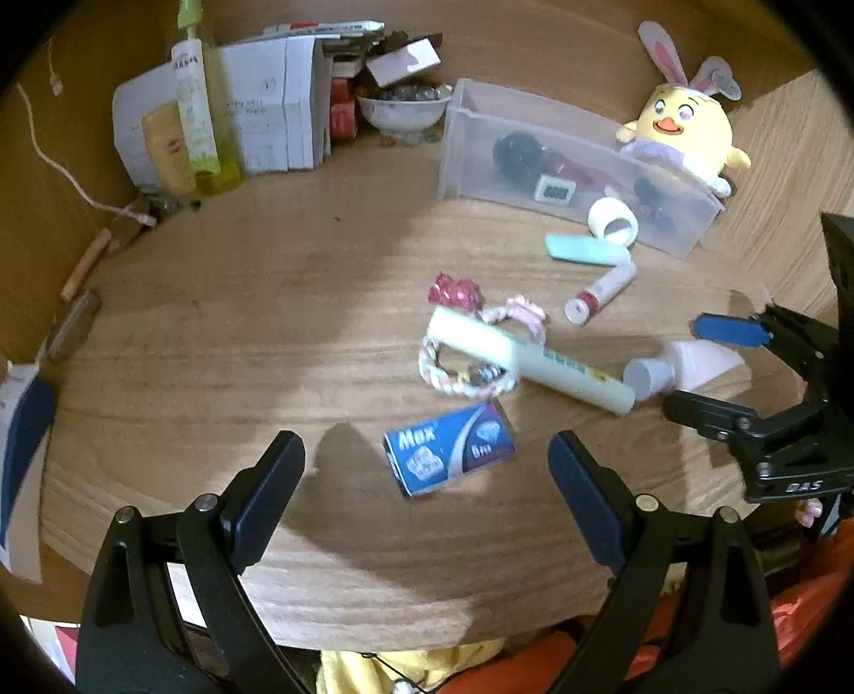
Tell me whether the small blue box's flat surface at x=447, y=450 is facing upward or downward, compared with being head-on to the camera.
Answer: Upward.
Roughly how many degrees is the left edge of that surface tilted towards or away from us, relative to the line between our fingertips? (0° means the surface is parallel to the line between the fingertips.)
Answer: Towards us by 5°.
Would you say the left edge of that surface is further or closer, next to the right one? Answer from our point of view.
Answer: Closer.
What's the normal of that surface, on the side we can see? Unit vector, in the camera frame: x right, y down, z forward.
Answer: x=0.10, y=-0.55, z=-0.83
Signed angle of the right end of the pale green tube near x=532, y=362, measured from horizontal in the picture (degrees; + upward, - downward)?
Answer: -23
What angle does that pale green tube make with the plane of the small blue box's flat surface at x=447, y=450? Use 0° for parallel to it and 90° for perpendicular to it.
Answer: 4°.
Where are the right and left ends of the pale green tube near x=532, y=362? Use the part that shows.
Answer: x=632, y=406 and x=430, y=320
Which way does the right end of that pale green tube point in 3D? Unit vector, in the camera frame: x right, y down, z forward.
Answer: x=0.92, y=0.38, z=-0.06
